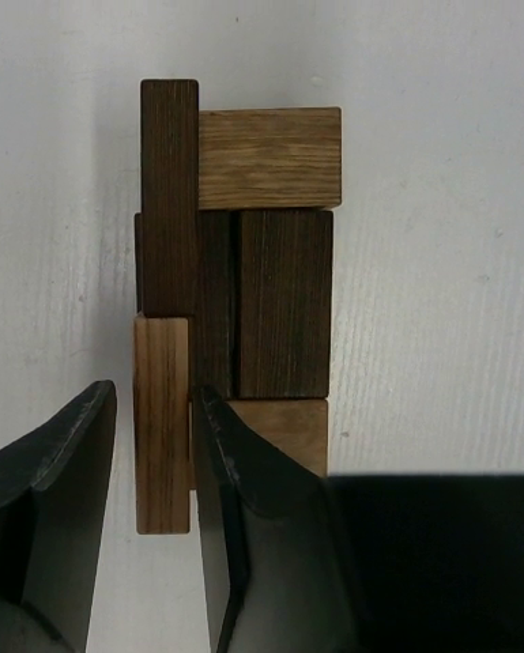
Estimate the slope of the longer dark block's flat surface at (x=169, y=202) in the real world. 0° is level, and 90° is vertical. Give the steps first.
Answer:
Normal (right, down, forward): x=0.16, y=0.10, z=-0.98
Up: x=0.17, y=0.10, z=-0.98
Result: 1 deg
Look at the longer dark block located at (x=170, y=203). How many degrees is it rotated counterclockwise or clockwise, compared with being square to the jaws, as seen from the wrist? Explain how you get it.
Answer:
Ends: upper (x=170, y=80); lower (x=169, y=316)
Axis, lower to upper (right, down, forward): x=0.02, y=-0.99, z=-0.10
Fingers: x=-0.10, y=-0.76, z=0.64
Result: 0 deg
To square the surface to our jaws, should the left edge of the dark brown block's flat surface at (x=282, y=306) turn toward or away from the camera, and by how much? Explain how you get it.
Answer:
Normal (right, down, forward): x=0.18, y=0.10, z=-0.98
Line between the fingertips: x=0.99, y=0.01, z=0.16
Result: Turn it away from the camera by 1 deg
